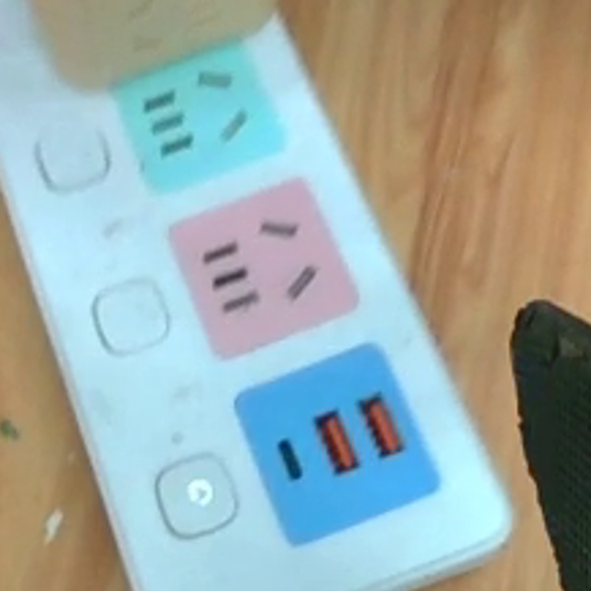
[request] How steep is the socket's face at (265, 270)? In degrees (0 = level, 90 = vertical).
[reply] 0 degrees
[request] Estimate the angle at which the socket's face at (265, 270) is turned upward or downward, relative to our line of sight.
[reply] 19 degrees upward
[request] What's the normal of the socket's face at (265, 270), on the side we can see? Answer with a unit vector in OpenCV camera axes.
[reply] [0.01, -0.31, -0.95]
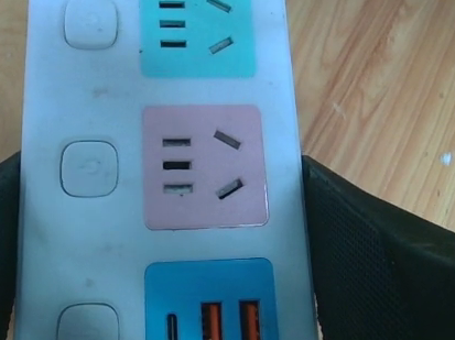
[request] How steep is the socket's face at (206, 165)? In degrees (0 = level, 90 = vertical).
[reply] 1 degree
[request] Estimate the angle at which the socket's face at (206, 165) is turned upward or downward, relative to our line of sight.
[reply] 8 degrees upward
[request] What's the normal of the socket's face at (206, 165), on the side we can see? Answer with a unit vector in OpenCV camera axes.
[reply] [0.22, -0.13, -0.97]
